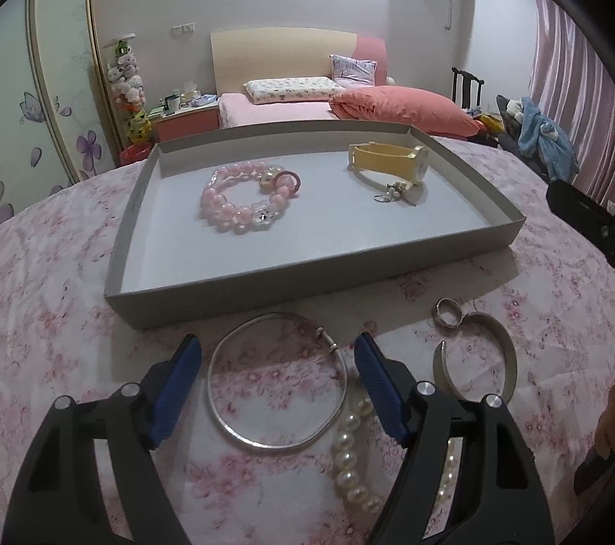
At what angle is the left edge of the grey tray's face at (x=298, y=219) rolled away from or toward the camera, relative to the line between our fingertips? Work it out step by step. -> Normal (right, down, forward): x=0.07, y=-0.62, z=-0.78
Line between the fingertips: x=0.99, y=0.01, z=0.12
Result: Away from the camera by 2°.
